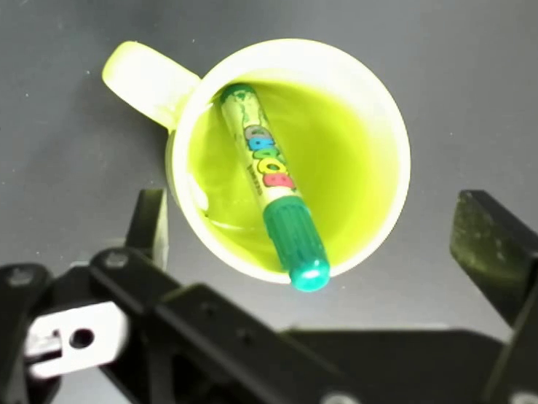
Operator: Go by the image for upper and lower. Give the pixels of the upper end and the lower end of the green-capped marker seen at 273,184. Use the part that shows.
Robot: 230,84 and 318,289
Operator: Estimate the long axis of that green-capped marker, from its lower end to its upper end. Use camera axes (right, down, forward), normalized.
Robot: x=-0.28, y=-0.69, z=0.67
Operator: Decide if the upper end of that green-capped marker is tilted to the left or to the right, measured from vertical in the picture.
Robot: Left.
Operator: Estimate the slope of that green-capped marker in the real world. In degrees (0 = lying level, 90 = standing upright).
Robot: 51 degrees.
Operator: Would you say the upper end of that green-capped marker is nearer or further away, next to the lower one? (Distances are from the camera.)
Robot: Further away.
